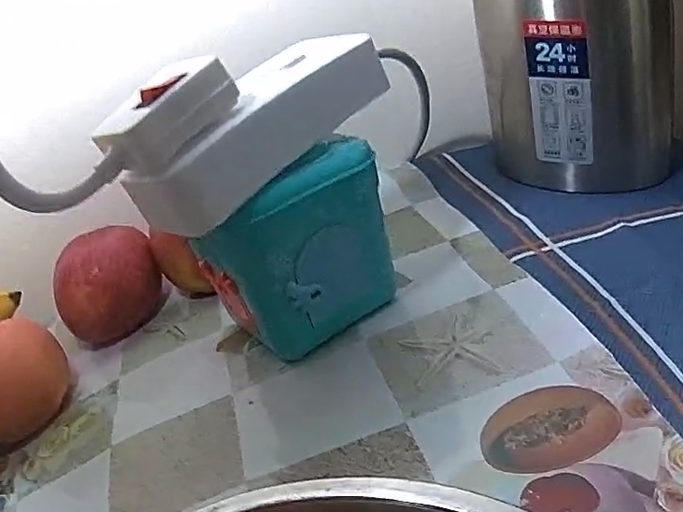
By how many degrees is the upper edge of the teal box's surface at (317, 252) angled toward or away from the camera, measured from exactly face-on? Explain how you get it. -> Normal (right, down, forward): x=0.54, y=0.33, z=-0.78
Result: 22 degrees toward
